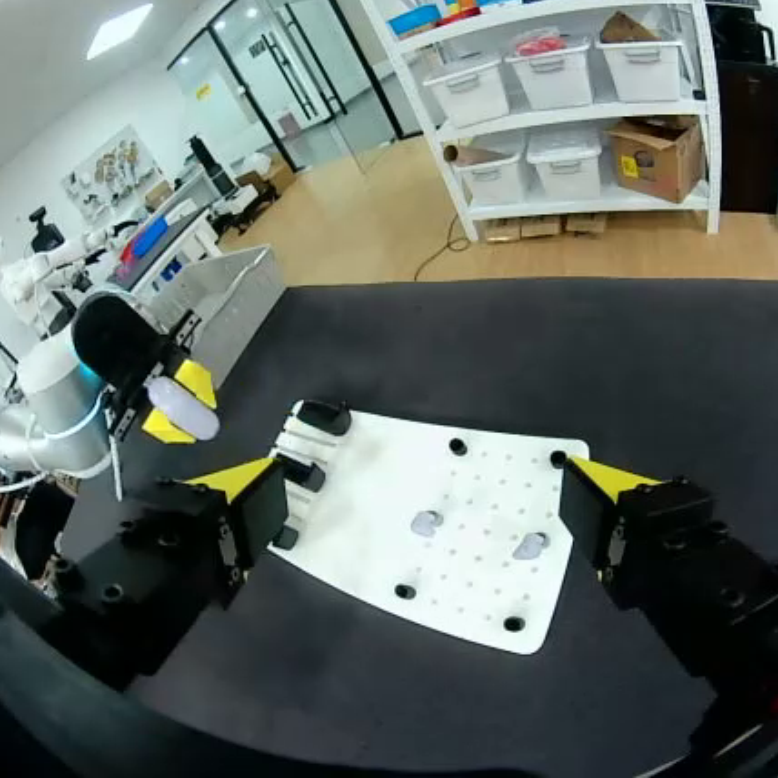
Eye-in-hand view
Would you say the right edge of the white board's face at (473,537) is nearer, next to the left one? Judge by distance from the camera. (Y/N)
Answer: Y
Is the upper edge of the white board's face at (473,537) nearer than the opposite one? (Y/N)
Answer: N
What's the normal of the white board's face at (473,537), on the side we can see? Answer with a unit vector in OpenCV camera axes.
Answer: (-0.44, -0.55, -0.71)
